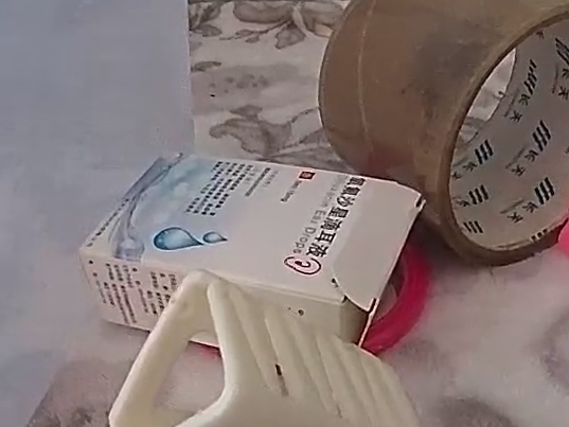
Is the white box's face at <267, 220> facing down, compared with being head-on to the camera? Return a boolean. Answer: False
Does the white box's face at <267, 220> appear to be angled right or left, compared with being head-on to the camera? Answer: Left
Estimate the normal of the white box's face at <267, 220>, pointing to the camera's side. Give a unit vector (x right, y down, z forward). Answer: (-0.08, -0.78, -0.62)
